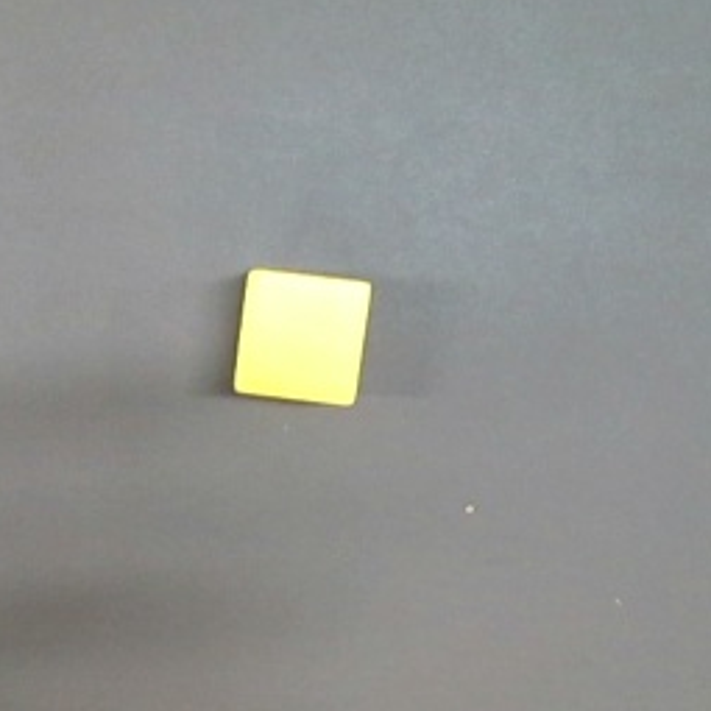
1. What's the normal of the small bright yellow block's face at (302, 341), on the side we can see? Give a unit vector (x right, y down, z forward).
x=0.08, y=0.06, z=-0.99
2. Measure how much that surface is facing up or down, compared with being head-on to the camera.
3 degrees down
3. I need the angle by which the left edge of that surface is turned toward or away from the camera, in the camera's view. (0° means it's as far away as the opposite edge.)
2 degrees toward the camera
